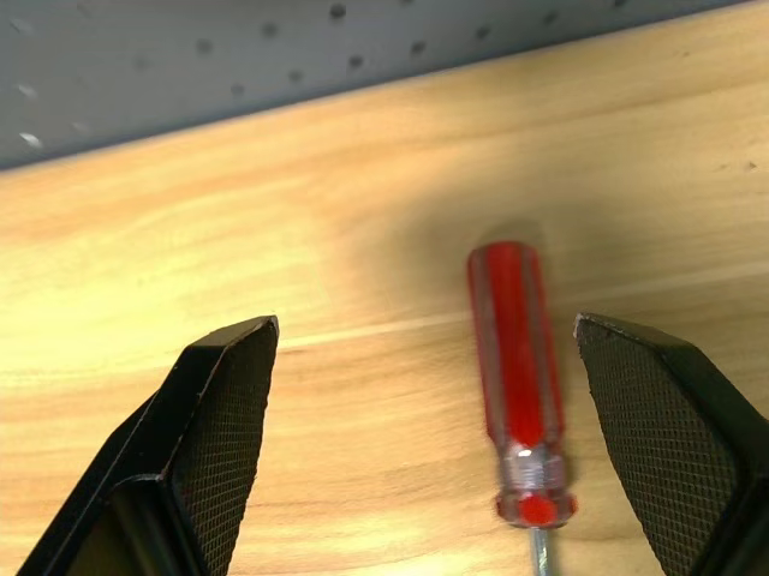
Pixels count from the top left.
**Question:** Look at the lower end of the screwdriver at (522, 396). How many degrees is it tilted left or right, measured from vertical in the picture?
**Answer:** right by 8 degrees

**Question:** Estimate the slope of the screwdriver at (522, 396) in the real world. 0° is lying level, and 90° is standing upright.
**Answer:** 0 degrees

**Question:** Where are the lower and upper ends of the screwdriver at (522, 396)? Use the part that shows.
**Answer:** (547, 575) and (499, 242)

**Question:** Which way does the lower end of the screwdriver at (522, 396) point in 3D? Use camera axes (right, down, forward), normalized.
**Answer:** (0.07, 0.96, -0.27)

